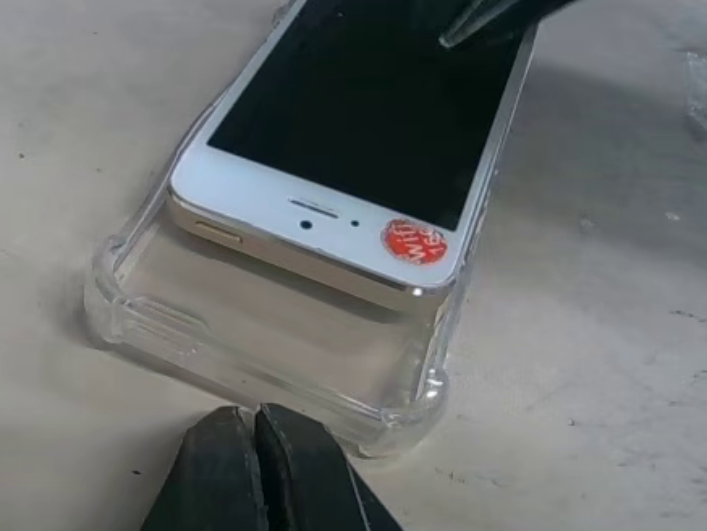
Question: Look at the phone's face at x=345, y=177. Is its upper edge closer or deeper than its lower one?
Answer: deeper

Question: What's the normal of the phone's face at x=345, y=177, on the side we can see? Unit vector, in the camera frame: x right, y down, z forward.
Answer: [0.24, -0.66, -0.71]

